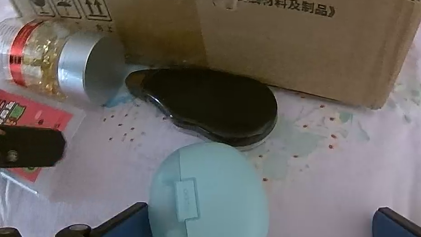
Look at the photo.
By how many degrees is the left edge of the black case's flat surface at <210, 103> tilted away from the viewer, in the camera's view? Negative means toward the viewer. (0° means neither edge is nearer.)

8

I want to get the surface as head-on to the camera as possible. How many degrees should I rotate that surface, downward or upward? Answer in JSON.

{"turn": "down", "degrees": 34}

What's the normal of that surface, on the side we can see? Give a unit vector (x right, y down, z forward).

[-0.11, -0.52, -0.85]

